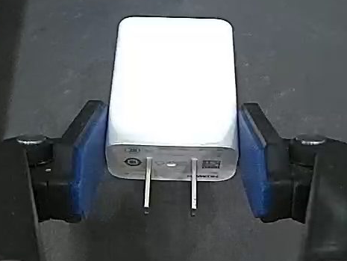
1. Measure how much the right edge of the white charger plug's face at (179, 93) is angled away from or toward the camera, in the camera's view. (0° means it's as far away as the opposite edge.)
1° toward
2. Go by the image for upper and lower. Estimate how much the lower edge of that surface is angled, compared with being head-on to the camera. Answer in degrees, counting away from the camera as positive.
-28
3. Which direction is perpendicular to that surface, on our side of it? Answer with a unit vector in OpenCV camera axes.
x=-0.02, y=-0.40, z=-0.91
